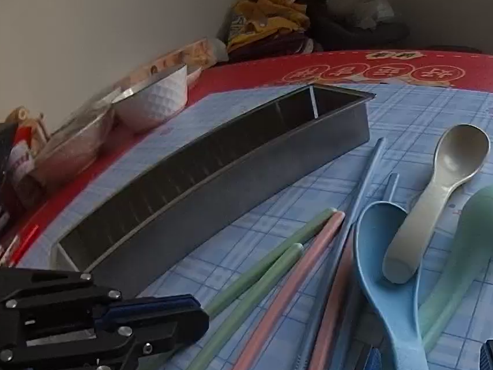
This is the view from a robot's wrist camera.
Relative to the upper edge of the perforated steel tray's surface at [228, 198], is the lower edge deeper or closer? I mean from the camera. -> Deeper.
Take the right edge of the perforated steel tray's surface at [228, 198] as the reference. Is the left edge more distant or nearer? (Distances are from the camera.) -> Nearer.
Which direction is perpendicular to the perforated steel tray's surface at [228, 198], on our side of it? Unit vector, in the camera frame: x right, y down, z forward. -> x=0.47, y=0.40, z=-0.79
